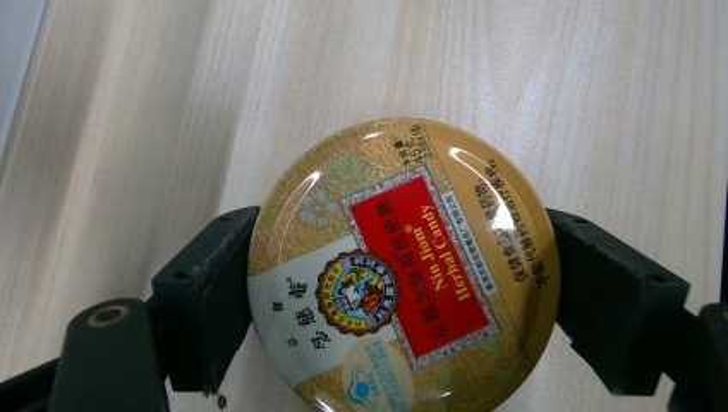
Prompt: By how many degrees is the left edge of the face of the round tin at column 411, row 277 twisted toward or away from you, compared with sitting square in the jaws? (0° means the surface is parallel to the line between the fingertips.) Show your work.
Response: Normal (right, down, forward): [-0.01, -0.05, -1.00]
Line between the fingertips: [1.00, 0.01, 0.00]
Result: 0 deg.

